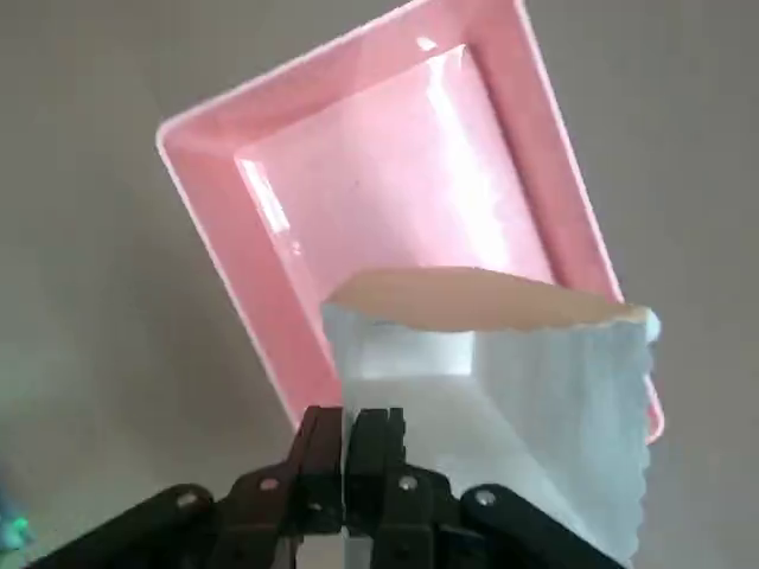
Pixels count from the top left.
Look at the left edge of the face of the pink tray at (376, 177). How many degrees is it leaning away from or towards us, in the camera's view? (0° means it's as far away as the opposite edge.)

4° away from us

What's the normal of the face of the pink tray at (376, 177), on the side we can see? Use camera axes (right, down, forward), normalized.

x=-0.07, y=0.19, z=-0.98

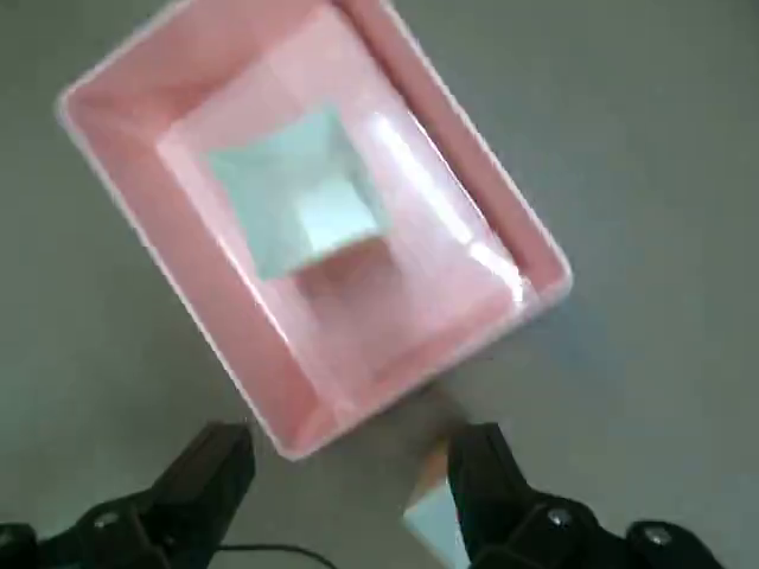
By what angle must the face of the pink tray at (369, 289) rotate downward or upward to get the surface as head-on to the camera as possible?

turn it 2° upward

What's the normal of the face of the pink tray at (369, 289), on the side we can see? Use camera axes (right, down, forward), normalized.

x=-0.12, y=0.03, z=-0.99

